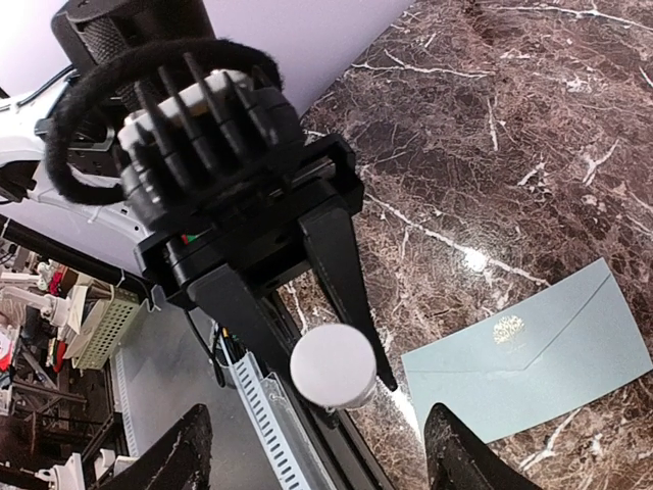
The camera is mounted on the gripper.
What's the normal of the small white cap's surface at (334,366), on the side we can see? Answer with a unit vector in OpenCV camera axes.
(-0.23, -0.44, -0.87)
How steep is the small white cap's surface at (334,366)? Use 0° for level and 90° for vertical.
22°
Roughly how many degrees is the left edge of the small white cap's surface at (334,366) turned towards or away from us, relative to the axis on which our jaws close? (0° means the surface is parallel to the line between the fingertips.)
14° away
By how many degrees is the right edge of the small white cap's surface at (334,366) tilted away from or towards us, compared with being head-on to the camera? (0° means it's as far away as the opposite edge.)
12° towards
